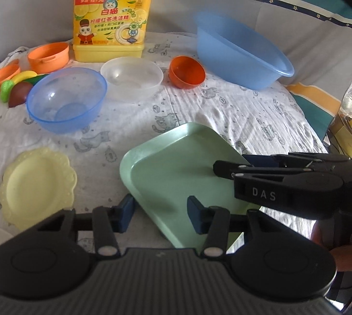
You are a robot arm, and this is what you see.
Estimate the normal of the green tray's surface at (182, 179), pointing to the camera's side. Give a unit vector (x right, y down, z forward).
x=0.11, y=-0.54, z=-0.84
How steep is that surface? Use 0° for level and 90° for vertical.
8 degrees.
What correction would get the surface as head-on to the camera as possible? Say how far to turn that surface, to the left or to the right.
Turn it 9 degrees to the left.
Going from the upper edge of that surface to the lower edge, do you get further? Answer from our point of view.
No.
